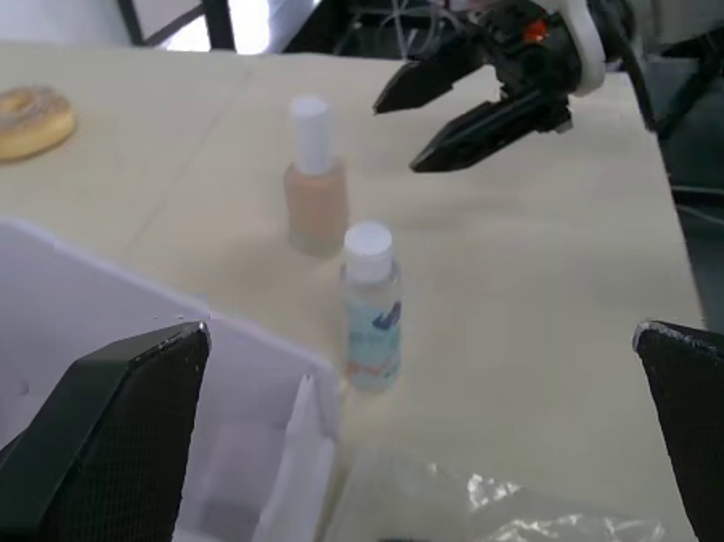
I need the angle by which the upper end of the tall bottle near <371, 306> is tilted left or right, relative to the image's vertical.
Left by 2 degrees.
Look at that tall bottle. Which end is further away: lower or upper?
Lower.
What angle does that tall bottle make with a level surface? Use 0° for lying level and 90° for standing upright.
84 degrees.
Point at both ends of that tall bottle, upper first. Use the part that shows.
<368, 221> and <375, 392>
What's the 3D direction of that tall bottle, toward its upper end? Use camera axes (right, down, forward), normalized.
(-0.04, -0.80, -0.59)
